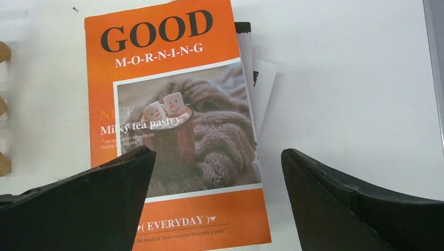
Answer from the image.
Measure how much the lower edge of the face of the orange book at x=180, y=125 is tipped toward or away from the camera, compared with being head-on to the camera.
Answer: toward by 9°
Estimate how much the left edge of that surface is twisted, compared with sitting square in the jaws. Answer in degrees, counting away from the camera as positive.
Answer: 6
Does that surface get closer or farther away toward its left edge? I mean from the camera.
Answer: farther away
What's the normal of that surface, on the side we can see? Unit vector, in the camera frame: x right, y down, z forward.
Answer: [-0.09, -0.16, -0.98]
